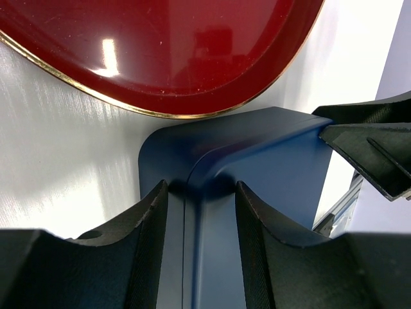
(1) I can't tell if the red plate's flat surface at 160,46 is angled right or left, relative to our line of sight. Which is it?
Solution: right
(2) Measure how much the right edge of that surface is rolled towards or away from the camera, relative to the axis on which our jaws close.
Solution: 42° away from the camera
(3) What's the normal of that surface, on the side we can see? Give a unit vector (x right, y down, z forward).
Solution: x=0.67, y=0.31, z=-0.67
